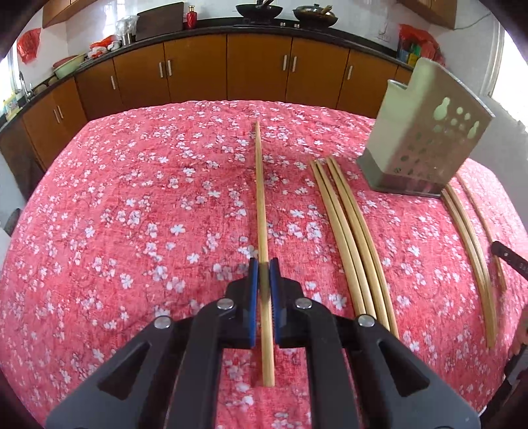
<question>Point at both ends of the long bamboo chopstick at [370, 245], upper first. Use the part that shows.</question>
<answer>[331, 156] and [396, 338]</answer>
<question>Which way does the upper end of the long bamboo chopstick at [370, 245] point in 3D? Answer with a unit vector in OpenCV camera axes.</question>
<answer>(-0.10, -0.80, 0.59)</answer>
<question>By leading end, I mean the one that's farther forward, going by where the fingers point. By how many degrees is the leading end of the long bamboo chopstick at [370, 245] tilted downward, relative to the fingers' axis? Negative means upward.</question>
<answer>-39</answer>
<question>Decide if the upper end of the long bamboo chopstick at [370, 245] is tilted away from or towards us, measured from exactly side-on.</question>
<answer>away from us</answer>
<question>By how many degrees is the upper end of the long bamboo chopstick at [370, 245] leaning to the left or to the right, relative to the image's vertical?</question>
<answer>to the left by 20°</answer>
